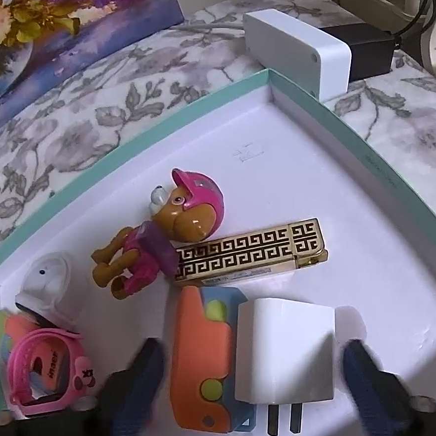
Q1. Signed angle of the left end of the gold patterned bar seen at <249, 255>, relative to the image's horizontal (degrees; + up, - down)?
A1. -11

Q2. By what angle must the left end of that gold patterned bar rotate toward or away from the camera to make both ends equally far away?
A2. Turn it toward the camera by 6 deg.

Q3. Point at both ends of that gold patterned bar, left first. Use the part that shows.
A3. <173, 270> and <325, 241>

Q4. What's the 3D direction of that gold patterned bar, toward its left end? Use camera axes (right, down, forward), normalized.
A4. x=-0.96, y=0.21, z=0.17

